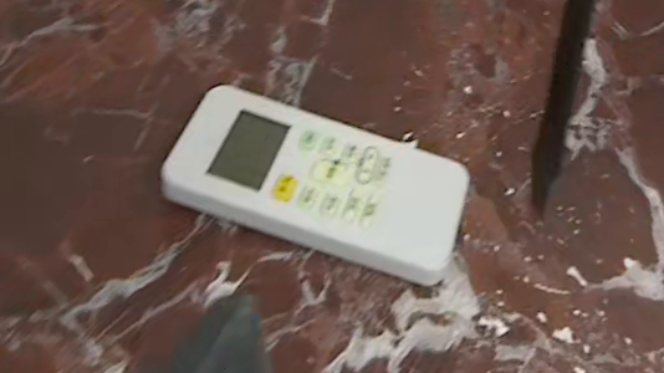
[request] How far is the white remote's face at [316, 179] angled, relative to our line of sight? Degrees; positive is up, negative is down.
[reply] 34
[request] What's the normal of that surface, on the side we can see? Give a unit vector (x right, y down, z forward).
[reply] (0.10, -0.55, -0.83)
